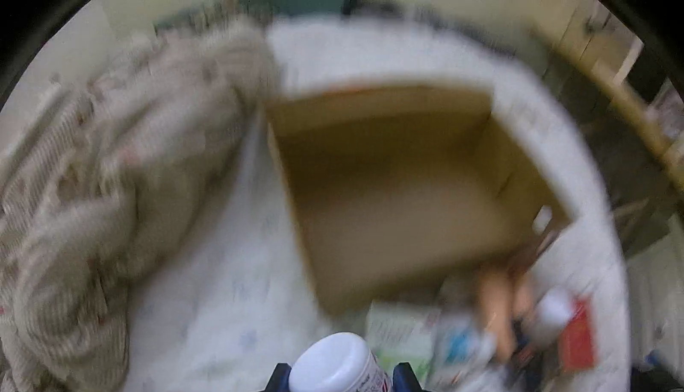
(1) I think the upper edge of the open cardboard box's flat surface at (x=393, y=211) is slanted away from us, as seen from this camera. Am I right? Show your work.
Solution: Normal (right, down, forward): (-0.05, -0.61, -0.79)
Result: yes
